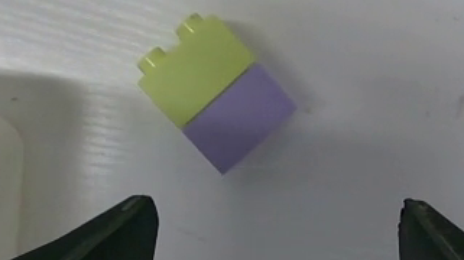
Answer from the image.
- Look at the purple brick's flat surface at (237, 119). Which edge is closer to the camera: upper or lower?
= the upper edge
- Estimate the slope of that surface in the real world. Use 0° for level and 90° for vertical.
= 6 degrees
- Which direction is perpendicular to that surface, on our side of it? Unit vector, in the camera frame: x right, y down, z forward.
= x=0.04, y=0.16, z=-0.99
